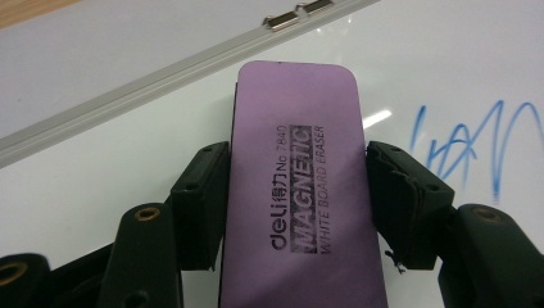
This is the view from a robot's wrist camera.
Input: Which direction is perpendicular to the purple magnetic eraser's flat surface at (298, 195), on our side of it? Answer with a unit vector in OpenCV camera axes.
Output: [0.04, -0.42, -0.91]
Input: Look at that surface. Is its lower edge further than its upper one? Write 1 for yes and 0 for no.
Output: 0
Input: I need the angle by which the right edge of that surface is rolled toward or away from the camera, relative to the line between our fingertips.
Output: away from the camera by 2 degrees
